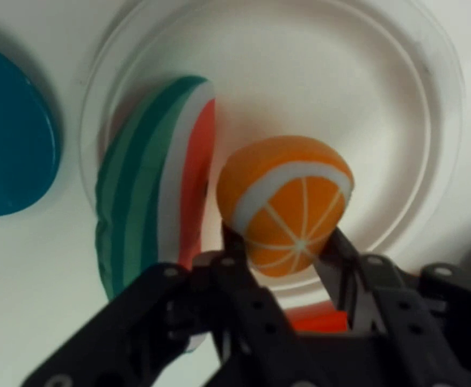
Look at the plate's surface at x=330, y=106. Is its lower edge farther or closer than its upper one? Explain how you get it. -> Normal (right, down, forward): [0.02, 0.48, -0.88]
Result: Farther.
